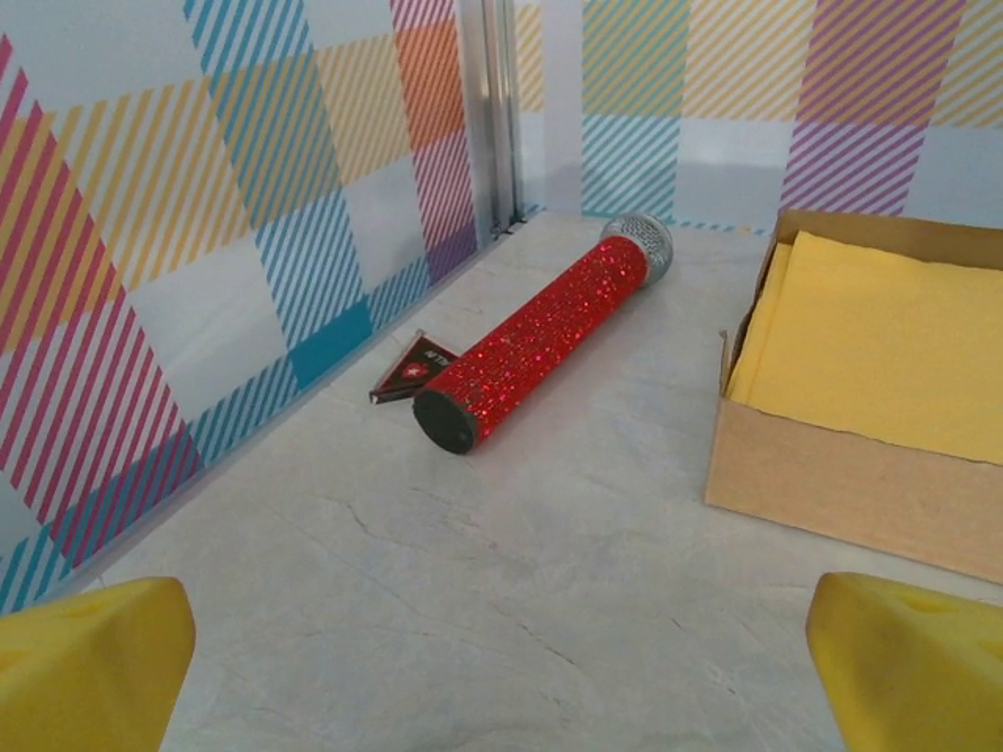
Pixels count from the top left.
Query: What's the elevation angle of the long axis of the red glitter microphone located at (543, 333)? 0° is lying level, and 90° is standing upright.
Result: 2 degrees
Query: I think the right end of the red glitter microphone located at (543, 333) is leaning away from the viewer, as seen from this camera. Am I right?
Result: yes
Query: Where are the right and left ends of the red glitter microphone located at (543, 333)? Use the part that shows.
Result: (663, 224) and (428, 437)
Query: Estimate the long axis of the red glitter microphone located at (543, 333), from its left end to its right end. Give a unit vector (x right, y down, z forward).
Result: [0.57, -0.53, 0.63]
